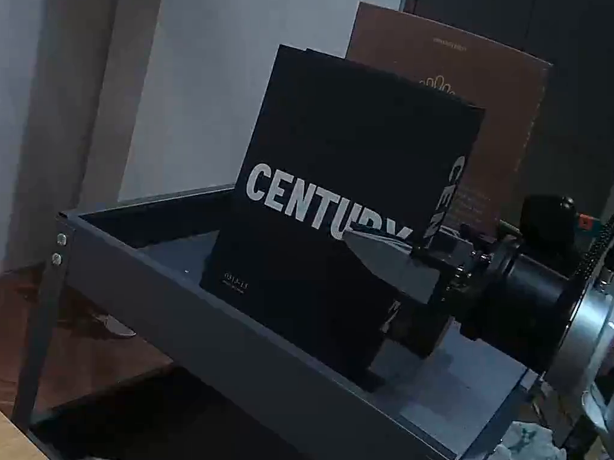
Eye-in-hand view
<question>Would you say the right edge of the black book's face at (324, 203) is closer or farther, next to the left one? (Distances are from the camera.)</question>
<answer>Closer.</answer>
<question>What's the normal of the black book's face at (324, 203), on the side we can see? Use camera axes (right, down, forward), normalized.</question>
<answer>(-0.48, 0.12, -0.87)</answer>
